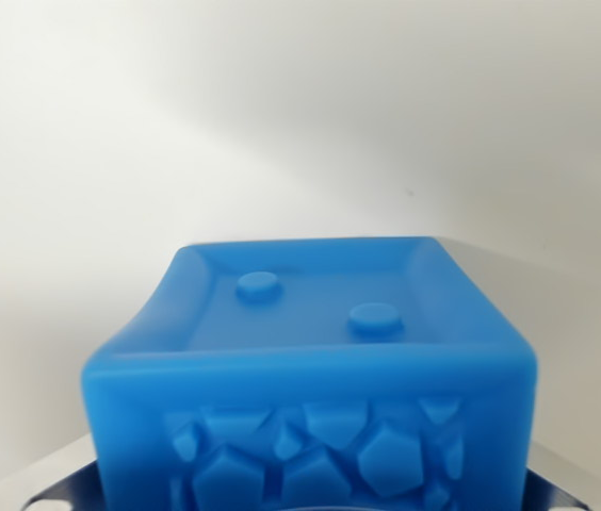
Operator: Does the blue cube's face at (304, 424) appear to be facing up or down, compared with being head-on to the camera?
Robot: Down
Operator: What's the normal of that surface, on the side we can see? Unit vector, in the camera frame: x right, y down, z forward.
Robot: (-0.01, 0.24, -0.97)
